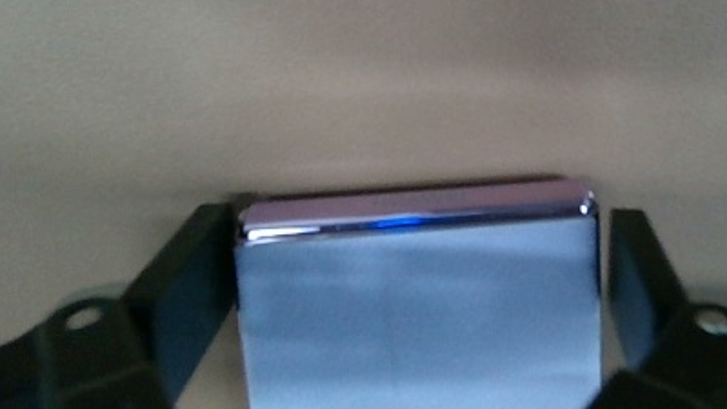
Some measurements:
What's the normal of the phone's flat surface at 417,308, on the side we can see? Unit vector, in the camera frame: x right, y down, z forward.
(-0.07, 0.42, -0.91)

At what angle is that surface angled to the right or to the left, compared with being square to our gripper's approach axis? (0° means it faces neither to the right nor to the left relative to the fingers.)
4 deg right

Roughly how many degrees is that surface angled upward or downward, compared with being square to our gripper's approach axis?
0 deg

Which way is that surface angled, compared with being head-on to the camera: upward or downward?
Down

